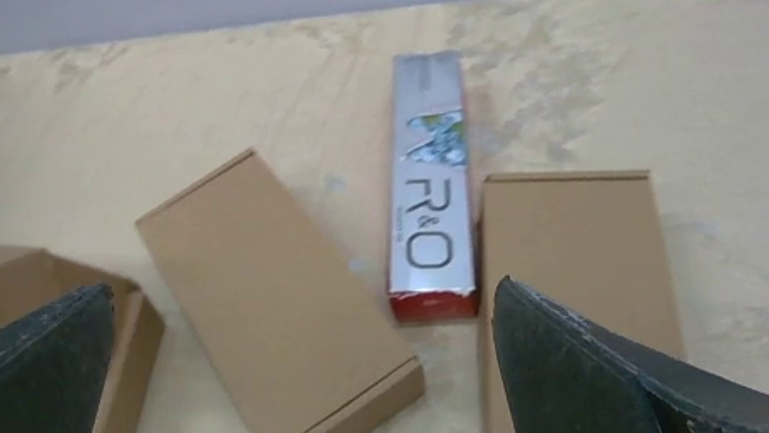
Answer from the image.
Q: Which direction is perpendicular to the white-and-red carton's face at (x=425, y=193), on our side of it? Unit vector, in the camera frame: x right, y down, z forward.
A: [-0.09, -0.52, -0.85]
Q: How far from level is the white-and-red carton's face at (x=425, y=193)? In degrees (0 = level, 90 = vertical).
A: 1°
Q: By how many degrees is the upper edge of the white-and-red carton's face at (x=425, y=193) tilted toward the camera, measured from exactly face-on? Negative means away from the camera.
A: -34
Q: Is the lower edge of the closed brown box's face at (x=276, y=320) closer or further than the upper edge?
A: closer
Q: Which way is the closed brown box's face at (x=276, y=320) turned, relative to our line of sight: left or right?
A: left
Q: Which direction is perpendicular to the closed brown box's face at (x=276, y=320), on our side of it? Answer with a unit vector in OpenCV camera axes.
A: [-0.10, -0.52, -0.85]
